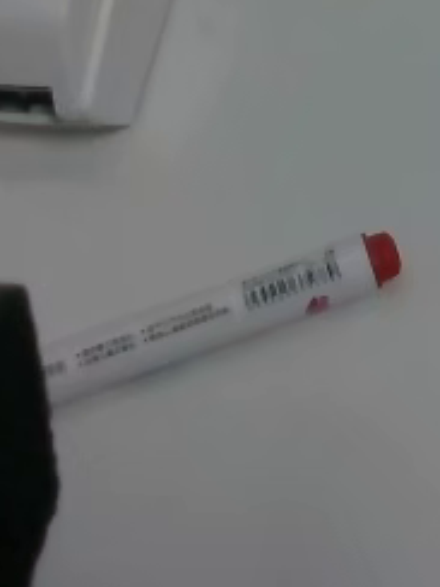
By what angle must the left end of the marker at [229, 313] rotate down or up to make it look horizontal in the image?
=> turn it up by 20 degrees
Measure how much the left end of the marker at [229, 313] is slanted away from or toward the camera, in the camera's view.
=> away from the camera by 2 degrees
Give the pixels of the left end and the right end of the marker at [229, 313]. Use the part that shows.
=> [44, 380] and [399, 251]
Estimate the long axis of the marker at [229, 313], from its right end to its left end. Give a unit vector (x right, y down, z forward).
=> [-0.95, 0.32, 0.04]
